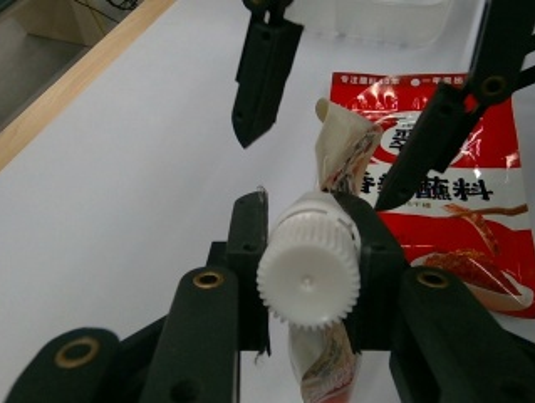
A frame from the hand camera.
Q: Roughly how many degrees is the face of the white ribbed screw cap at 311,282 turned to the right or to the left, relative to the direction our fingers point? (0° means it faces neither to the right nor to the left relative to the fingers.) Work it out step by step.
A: Normal (right, down, forward): [-0.04, 0.10, -0.99]
Fingers: [-0.02, -0.30, 0.95]
Result: left by 3°
